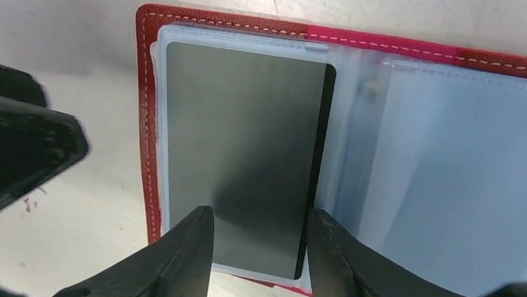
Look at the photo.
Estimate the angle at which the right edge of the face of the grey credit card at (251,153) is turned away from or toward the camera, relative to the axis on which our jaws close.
16 degrees toward.

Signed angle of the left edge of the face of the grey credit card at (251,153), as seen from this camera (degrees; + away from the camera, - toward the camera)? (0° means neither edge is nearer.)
19

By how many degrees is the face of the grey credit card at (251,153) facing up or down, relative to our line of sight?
23 degrees down.

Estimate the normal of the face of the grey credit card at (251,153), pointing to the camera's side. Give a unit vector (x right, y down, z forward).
(-0.27, 0.36, -0.89)

